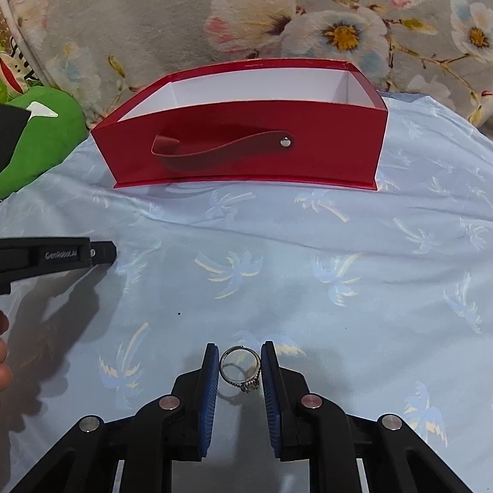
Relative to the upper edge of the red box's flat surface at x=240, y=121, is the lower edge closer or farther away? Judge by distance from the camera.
farther away
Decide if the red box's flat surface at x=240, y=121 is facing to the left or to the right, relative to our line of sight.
left
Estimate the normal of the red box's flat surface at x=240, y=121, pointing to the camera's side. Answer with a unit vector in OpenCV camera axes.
x=-0.19, y=0.77, z=-0.62
